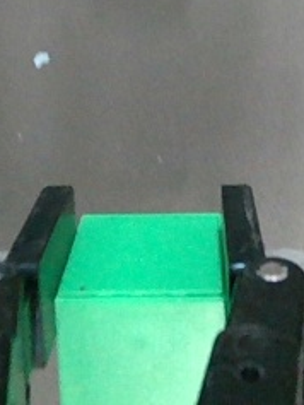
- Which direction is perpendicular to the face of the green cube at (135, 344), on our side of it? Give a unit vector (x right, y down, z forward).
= x=-0.09, y=0.47, z=-0.88
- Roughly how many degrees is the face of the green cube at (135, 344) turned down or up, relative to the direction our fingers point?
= 6° down.
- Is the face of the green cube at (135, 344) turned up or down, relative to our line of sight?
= Down.
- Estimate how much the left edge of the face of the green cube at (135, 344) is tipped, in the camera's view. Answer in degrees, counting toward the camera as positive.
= -8
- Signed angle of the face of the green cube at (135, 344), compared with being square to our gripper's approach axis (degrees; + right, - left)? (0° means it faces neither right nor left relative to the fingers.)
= -2
